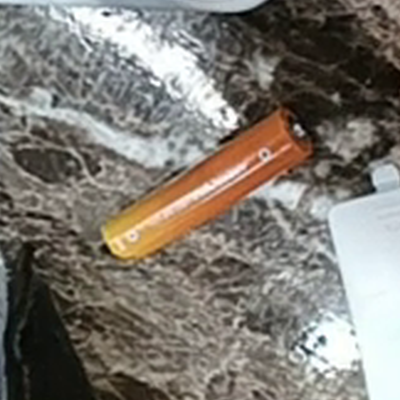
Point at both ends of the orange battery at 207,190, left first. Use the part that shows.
111,250 and 301,126
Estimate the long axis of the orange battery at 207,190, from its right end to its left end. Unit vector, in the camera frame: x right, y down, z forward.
(-0.77, 0.49, 0.40)
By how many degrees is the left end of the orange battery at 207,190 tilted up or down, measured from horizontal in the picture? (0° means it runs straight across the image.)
Down by 33°
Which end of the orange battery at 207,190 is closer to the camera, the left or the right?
The right end
